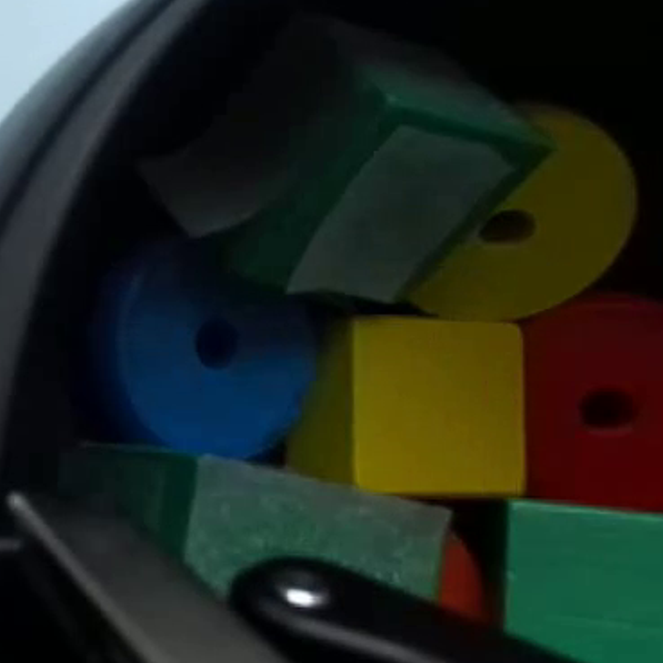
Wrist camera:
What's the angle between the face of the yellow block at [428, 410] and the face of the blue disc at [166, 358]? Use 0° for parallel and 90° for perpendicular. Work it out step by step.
Normal (right, down, forward): x=0.52, y=-0.13, z=-0.85
Other normal: x=0.55, y=-0.04, z=-0.83
Result: 6 degrees
